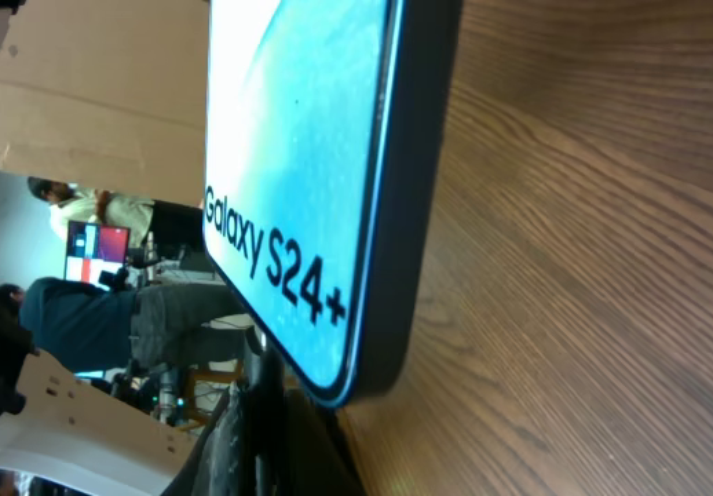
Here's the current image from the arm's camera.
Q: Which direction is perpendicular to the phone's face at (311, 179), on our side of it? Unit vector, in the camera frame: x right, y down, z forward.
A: x=-0.85, y=0.00, z=-0.53
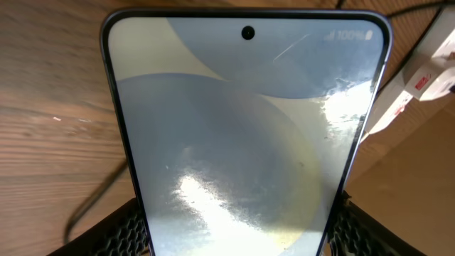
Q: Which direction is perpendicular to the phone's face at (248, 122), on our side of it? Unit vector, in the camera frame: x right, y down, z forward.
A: x=0.02, y=0.44, z=-0.90
